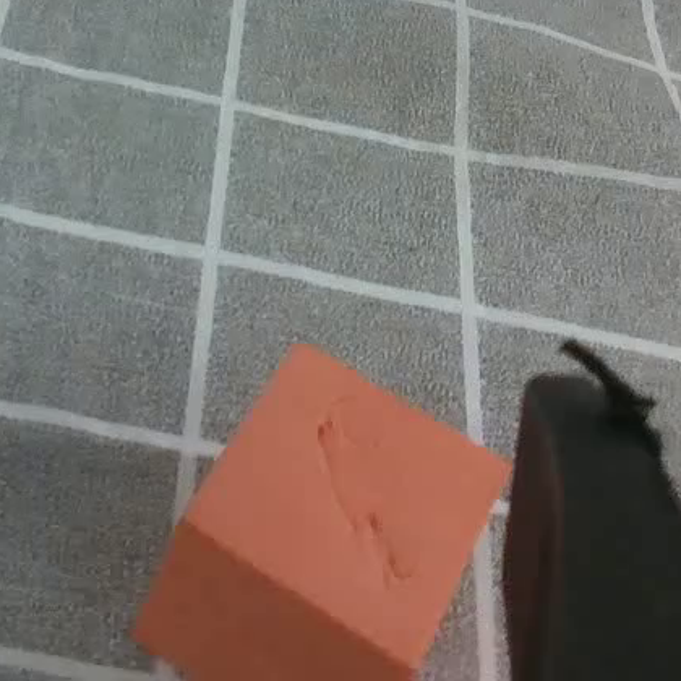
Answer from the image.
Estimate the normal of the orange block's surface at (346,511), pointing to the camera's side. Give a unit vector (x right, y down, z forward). x=0.30, y=-0.54, z=-0.79
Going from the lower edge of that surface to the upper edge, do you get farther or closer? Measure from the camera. Farther.
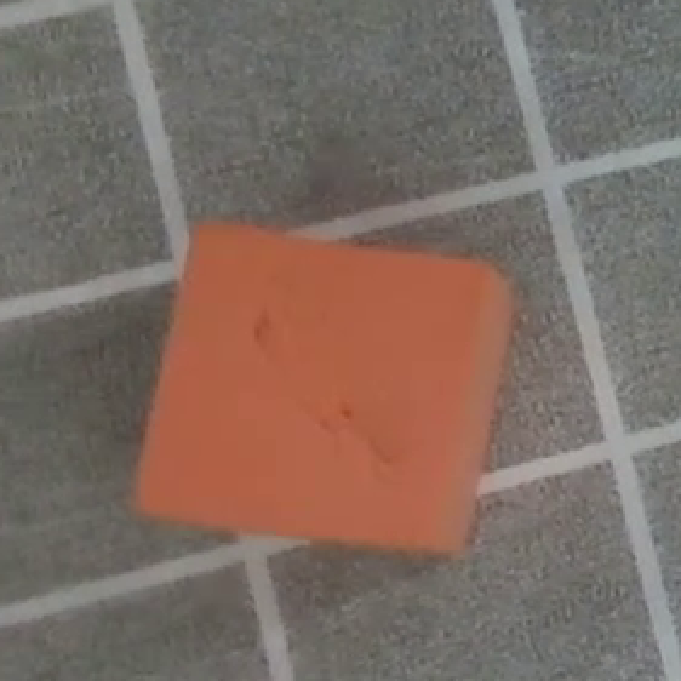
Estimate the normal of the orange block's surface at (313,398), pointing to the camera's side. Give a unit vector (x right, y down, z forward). x=-0.11, y=-0.09, z=-0.99
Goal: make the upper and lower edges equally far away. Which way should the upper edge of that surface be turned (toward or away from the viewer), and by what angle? Turn it toward the viewer by 4 degrees.
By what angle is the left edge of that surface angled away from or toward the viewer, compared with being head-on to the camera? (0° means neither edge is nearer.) Away from the viewer by 7 degrees.
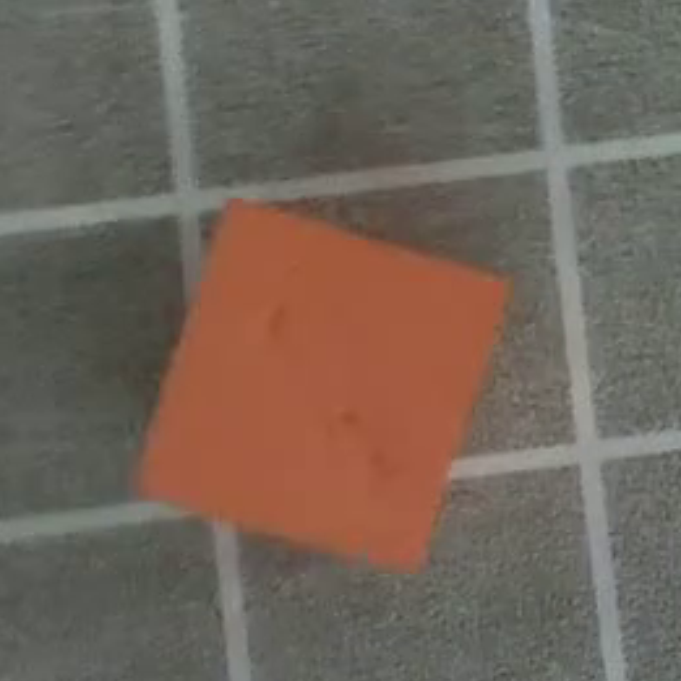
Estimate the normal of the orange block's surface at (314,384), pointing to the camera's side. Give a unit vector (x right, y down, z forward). x=-0.02, y=0.04, z=-1.00
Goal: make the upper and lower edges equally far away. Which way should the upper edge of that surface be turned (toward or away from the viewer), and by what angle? Turn it away from the viewer by 3 degrees.
